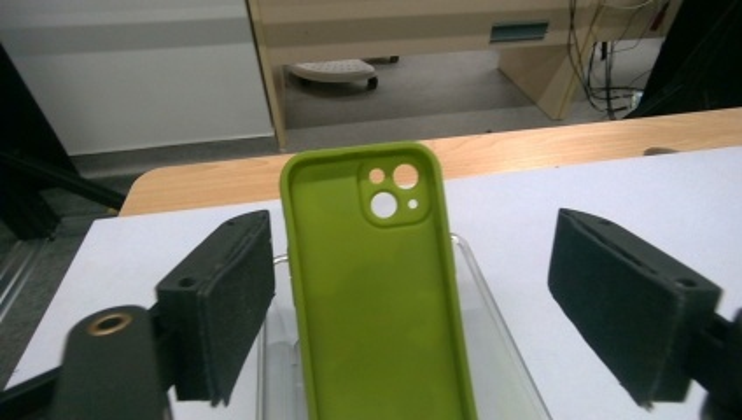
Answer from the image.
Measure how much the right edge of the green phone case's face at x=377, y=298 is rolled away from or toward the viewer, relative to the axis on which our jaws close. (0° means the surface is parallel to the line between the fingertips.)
away from the viewer by 5 degrees
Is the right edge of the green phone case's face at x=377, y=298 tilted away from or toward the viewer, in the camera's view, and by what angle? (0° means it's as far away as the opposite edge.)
away from the viewer by 5 degrees
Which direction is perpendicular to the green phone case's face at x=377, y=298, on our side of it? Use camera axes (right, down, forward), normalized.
x=0.08, y=-0.08, z=-0.99
